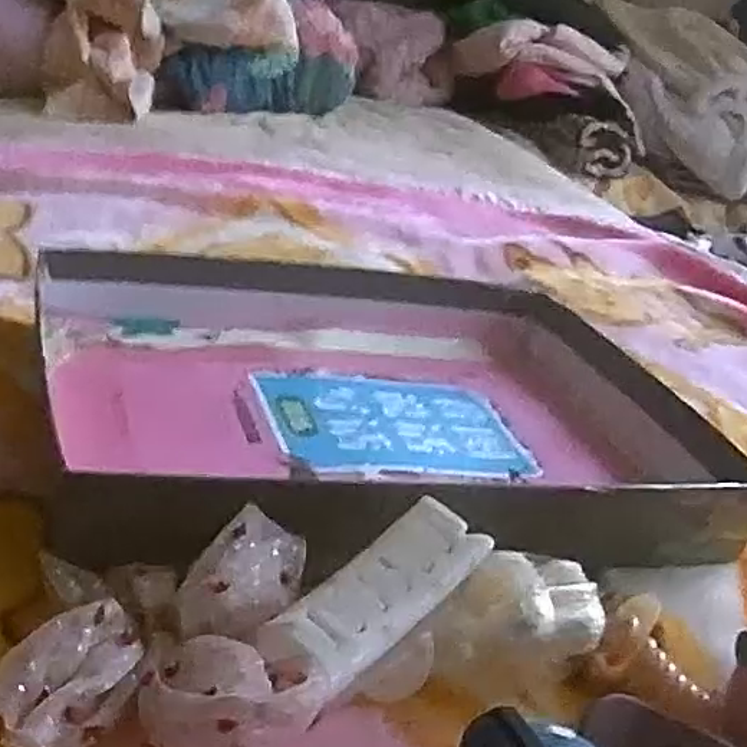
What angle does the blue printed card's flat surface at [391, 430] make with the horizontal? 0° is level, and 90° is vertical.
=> 1°
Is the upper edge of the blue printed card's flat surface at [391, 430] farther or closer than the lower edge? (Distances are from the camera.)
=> farther
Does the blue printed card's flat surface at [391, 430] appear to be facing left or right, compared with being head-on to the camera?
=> right
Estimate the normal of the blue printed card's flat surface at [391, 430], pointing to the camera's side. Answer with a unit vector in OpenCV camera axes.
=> (0.24, -0.88, -0.40)
